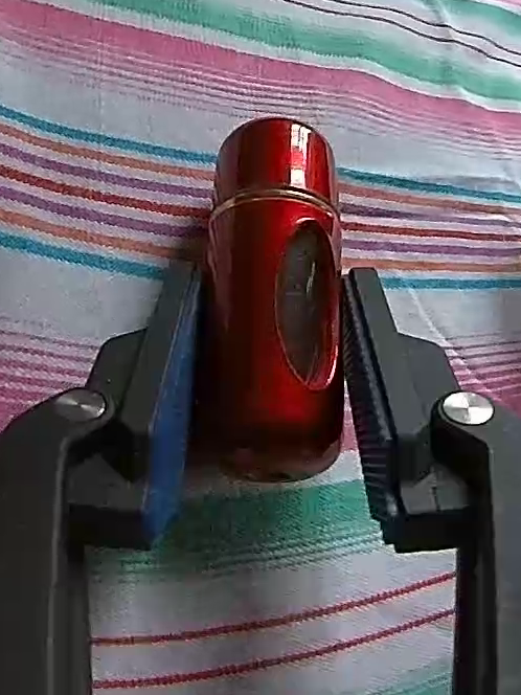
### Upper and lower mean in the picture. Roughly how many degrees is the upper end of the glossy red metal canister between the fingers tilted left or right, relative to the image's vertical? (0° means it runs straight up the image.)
1° right

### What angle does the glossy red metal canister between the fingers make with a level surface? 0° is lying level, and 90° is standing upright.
5°

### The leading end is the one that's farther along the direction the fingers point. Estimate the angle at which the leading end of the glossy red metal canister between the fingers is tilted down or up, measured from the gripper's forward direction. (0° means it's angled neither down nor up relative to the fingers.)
36° up

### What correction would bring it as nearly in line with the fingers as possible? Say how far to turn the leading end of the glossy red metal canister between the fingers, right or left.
Turn it 1° left

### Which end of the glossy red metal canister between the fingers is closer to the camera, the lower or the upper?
Lower

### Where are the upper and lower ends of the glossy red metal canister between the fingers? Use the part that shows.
(277, 118) and (270, 479)

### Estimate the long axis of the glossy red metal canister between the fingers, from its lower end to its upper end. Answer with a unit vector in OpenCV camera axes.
x=0.03, y=-0.95, z=0.30

